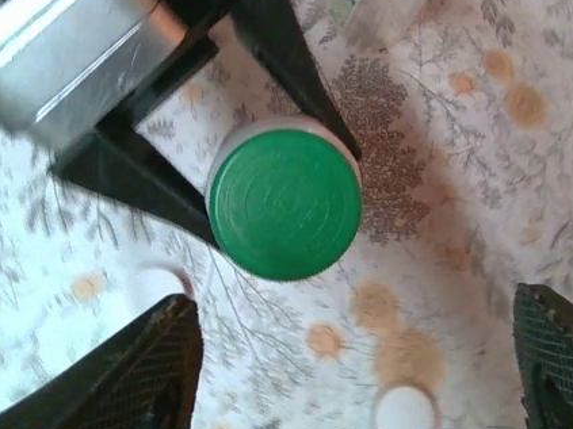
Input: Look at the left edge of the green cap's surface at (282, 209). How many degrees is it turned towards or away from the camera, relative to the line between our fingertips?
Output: 8° towards
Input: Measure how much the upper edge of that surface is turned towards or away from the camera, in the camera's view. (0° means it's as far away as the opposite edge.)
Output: 5° towards
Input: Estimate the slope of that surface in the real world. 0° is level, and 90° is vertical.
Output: 19°
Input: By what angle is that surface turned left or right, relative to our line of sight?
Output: 0°
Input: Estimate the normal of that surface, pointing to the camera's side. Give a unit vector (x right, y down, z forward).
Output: x=0.01, y=0.10, z=-0.99
